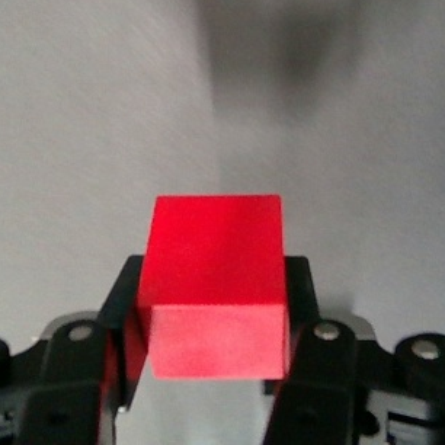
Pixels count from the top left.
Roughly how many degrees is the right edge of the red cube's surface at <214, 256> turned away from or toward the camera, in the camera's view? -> toward the camera by 5°
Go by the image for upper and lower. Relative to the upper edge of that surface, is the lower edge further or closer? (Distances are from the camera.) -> closer
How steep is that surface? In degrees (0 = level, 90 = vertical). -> 88°
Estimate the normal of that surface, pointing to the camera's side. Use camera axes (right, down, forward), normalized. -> (-0.05, -0.67, -0.74)
